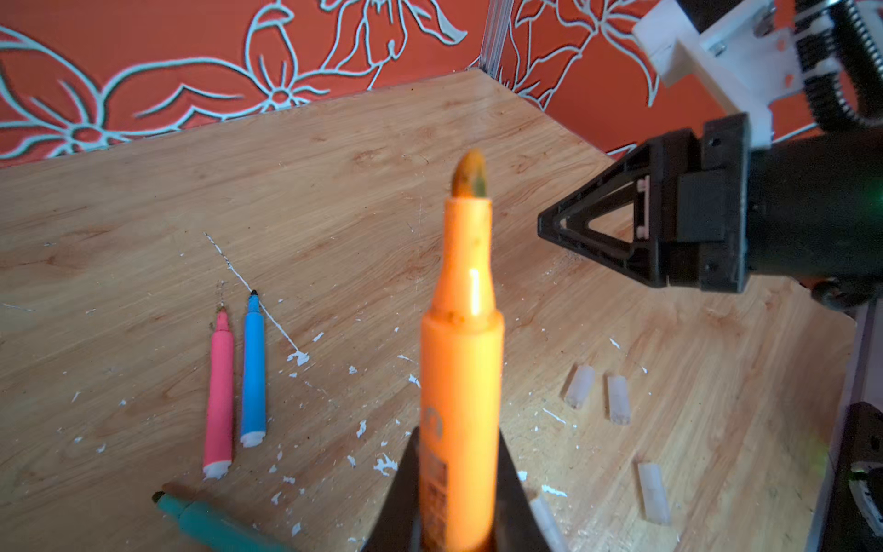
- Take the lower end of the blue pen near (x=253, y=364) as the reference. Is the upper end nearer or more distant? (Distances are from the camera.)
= more distant
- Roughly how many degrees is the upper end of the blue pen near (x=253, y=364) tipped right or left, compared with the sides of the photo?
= right by 1 degree
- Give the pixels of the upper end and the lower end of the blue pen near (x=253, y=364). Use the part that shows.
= (x=254, y=290) and (x=252, y=446)
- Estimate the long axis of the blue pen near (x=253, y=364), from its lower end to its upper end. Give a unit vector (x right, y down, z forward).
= (-0.32, -0.78, 0.53)
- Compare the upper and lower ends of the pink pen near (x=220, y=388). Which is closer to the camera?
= the lower end
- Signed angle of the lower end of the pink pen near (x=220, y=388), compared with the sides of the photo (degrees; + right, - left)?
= -2
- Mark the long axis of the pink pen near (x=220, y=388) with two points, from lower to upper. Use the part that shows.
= (x=217, y=479) and (x=224, y=307)
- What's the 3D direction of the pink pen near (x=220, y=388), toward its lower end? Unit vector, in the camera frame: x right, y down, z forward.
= (0.35, 0.77, -0.53)
